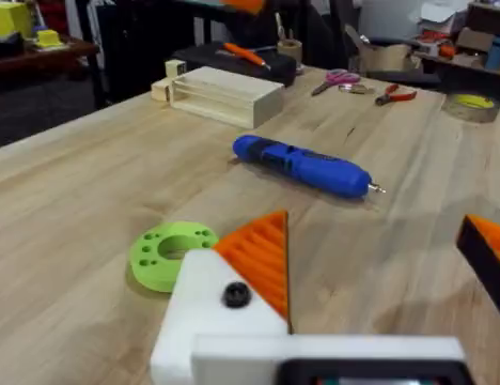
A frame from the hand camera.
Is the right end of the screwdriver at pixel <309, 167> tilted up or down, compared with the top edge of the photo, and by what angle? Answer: down by 18°
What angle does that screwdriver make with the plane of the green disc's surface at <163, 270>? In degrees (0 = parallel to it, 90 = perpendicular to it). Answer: 1°
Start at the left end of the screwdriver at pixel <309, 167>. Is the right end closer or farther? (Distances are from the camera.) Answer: closer
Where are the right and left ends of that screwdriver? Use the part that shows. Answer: <385, 191> and <234, 142>
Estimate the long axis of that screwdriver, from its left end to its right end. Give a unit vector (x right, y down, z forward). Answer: x=0.80, y=0.31, z=-0.51
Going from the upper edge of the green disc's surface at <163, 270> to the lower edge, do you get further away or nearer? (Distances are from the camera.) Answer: nearer
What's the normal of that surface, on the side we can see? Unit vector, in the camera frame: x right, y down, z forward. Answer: x=0.01, y=-0.84, z=-0.55
